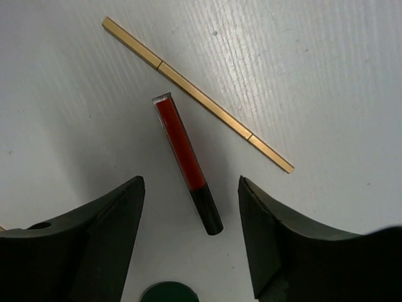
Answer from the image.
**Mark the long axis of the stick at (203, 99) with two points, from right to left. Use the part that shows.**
(292, 170) and (103, 20)

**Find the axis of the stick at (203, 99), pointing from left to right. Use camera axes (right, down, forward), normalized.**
[0.79, 0.58, 0.19]

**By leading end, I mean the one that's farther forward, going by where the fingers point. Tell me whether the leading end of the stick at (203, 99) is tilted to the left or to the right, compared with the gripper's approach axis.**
left

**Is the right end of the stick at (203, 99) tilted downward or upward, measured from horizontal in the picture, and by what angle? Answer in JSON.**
{"direction": "down", "degrees": 38}

